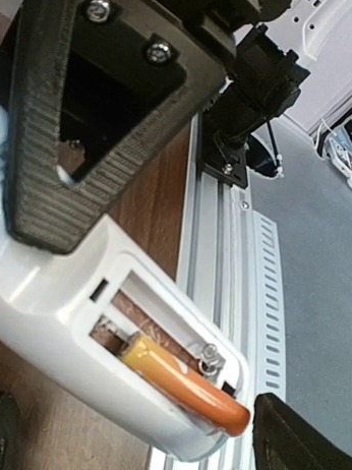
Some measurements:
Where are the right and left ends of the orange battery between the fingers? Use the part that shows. x=245, y=427 and x=127, y=342
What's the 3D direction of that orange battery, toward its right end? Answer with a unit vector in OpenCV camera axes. x=0.76, y=0.64, z=0.12
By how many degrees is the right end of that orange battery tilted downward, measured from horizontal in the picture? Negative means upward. 36
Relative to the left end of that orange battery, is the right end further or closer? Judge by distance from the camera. Further.
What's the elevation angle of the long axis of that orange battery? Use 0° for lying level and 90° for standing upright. 0 deg.
